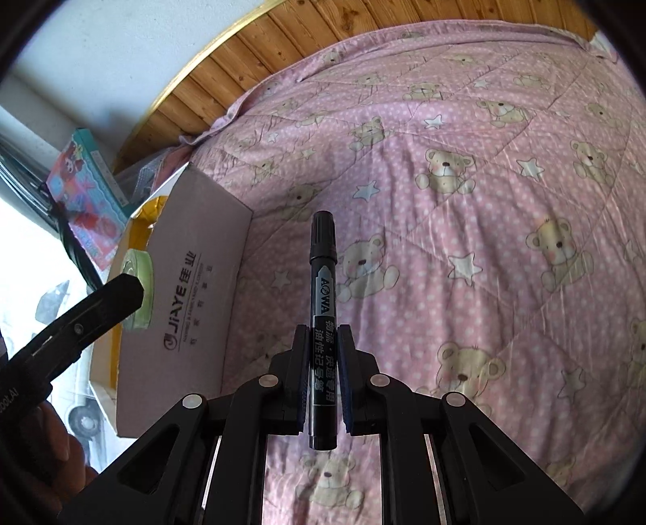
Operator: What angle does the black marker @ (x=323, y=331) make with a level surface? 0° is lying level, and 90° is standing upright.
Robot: 7 degrees
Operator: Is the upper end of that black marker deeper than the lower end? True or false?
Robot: true
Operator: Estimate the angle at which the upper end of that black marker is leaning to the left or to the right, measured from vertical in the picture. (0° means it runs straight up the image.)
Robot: 0 degrees
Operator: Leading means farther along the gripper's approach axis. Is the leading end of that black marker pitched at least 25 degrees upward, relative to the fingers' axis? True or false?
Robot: true
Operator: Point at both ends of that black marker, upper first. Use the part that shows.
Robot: (x=323, y=211) and (x=323, y=450)
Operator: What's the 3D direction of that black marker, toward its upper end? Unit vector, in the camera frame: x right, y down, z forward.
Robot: [0.00, -0.82, 0.57]
